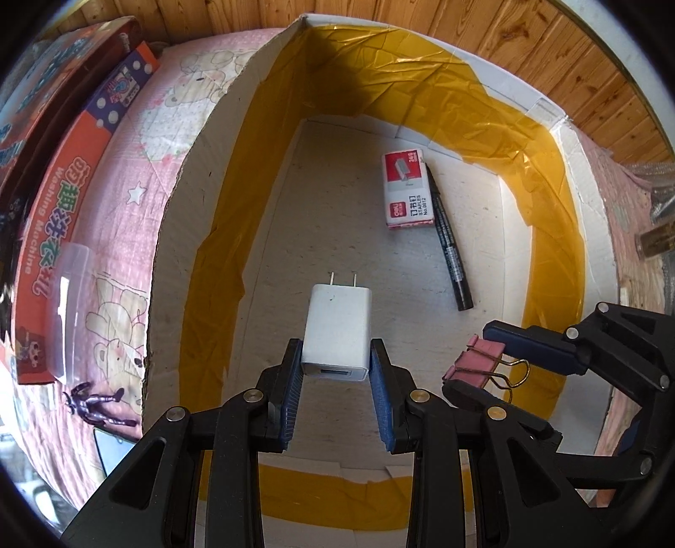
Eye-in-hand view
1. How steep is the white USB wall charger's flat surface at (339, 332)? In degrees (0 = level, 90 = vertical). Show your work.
Normal (right, down, forward): [-0.03, -0.55, -0.83]
Up: [0.06, -0.19, -0.98]
Result: 23°
